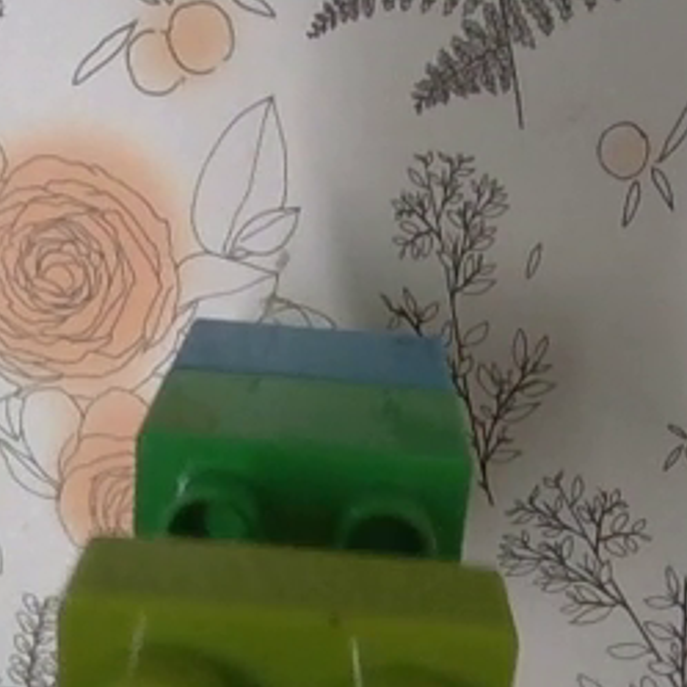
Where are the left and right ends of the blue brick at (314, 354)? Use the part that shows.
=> (176, 345) and (452, 363)
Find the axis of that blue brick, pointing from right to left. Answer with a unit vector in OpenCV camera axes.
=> x=-1.00, y=-0.06, z=-0.05
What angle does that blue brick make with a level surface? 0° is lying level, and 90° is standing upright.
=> 2°.
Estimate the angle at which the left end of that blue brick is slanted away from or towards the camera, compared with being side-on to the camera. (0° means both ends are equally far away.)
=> Towards the camera by 1°.
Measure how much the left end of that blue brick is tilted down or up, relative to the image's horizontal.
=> Up by 4°.
